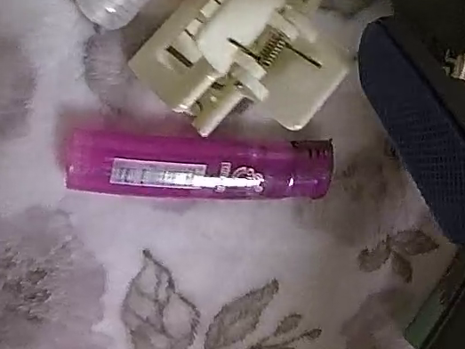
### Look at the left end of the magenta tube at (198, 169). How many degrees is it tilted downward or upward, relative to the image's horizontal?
3° up

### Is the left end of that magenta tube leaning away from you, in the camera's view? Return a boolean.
False

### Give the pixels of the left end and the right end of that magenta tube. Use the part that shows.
(64, 156) and (332, 170)

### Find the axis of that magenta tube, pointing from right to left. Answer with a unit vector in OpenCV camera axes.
[-0.95, -0.05, -0.31]

